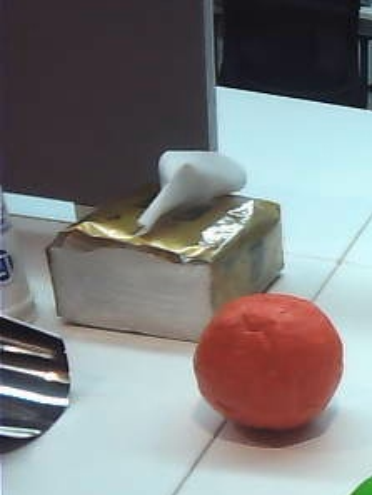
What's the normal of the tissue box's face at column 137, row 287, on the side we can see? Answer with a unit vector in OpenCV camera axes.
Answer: (-0.39, 0.28, -0.88)
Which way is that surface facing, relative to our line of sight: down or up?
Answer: down
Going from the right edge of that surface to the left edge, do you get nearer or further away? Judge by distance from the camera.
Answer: further away
